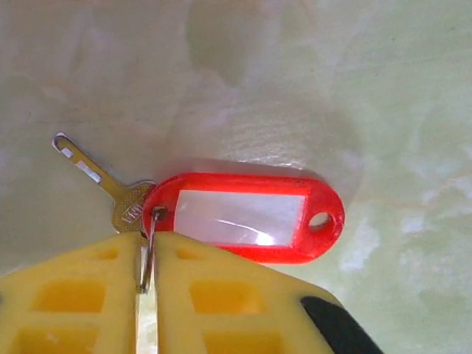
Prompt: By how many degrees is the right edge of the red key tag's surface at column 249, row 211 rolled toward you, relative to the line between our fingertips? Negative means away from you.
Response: -3

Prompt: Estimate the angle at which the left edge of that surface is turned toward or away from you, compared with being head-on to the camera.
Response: 17 deg toward me

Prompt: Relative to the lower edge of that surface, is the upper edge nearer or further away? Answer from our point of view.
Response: Nearer

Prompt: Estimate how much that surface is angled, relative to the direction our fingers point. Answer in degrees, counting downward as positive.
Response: -18

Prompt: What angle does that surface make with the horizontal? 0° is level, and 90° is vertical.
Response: 1 deg

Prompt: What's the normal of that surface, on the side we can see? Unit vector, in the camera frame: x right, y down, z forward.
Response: (0.23, 0.38, -0.89)

